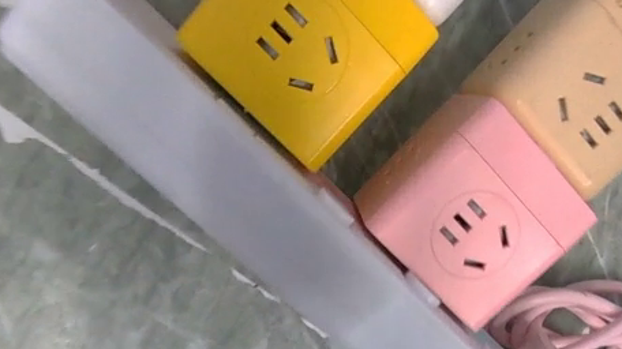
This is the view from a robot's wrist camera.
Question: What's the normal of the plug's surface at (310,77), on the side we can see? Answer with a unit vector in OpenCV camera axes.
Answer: [0.06, 0.13, -0.99]

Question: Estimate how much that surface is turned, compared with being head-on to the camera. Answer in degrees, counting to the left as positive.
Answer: -3

